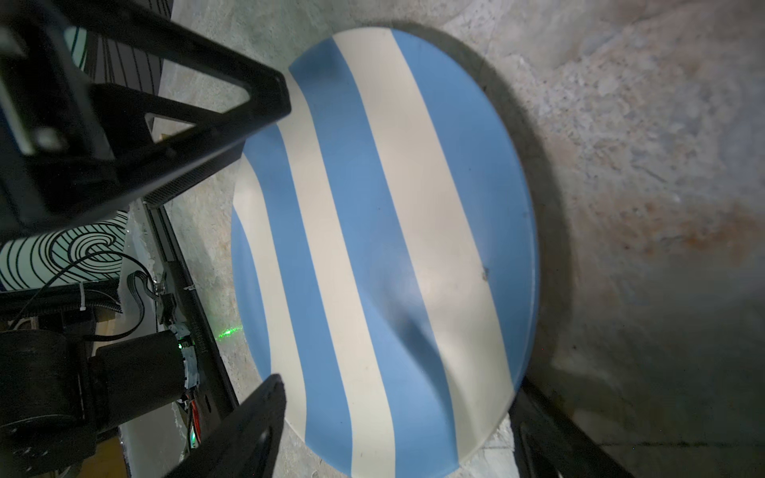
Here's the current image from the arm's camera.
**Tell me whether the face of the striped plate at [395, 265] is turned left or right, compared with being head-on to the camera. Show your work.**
Normal (right, down, forward): (-0.62, 0.06, -0.78)
Result: left

